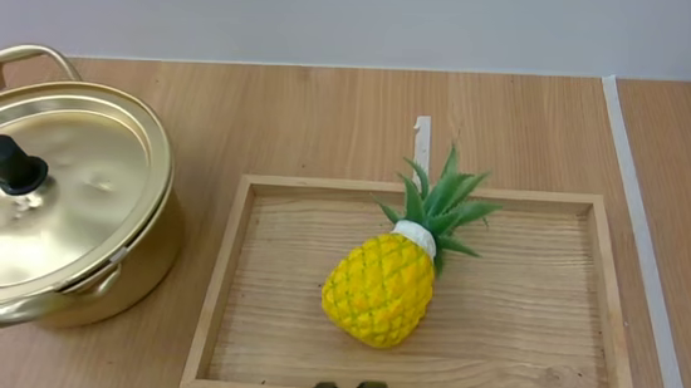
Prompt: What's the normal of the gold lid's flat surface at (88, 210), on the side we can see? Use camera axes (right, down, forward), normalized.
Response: (-0.04, -0.62, -0.79)

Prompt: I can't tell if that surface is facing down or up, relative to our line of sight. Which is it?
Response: Up

